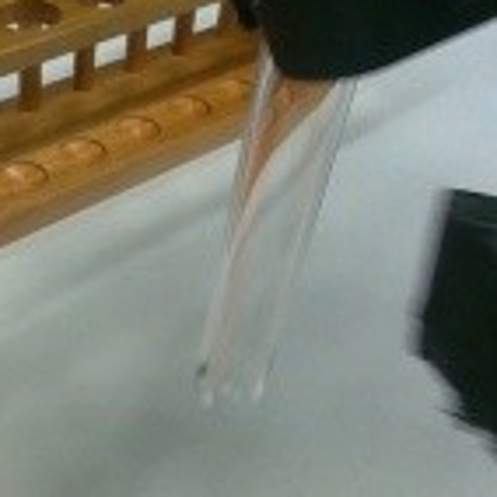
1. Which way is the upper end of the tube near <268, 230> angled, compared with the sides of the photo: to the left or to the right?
Right.
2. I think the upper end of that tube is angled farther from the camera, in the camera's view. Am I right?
No.
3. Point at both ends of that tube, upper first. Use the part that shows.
<312, 48> and <224, 408>
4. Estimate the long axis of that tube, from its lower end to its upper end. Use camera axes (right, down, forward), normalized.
[0.17, -0.74, -0.65]
